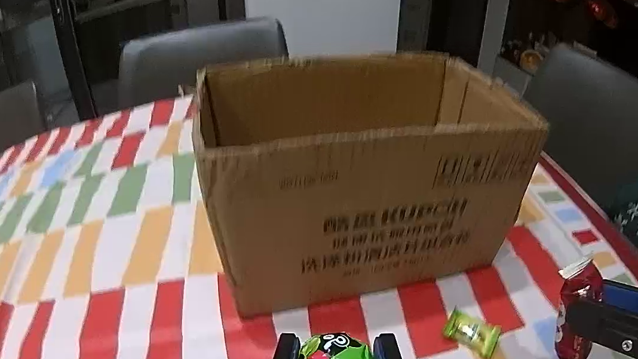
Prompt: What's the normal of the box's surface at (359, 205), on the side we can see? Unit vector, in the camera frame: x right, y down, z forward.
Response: [0.22, 0.58, -0.78]

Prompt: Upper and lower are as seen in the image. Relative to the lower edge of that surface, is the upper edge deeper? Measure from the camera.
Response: no

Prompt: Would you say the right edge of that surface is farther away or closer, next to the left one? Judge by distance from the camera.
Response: farther away

